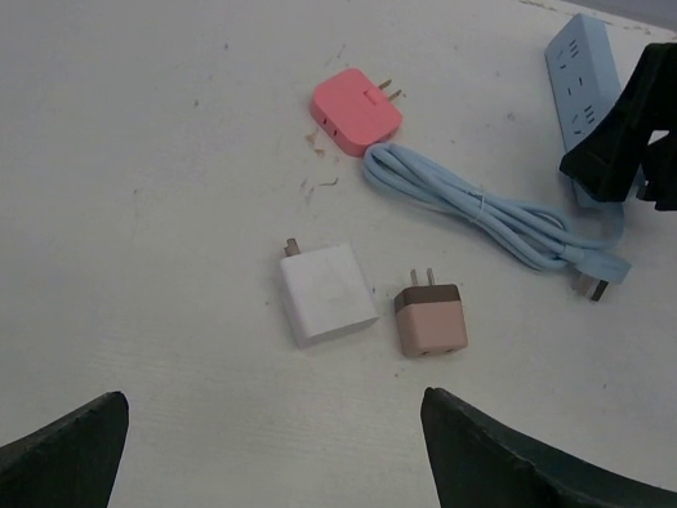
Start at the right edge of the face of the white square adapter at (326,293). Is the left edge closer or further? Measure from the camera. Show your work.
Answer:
Normal (right, down, forward): x=0.24, y=-0.41, z=-0.88
Result: Closer
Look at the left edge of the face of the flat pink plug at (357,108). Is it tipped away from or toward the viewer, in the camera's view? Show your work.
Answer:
Normal (right, down, forward): x=0.22, y=-0.39, z=-0.89
Result: Toward
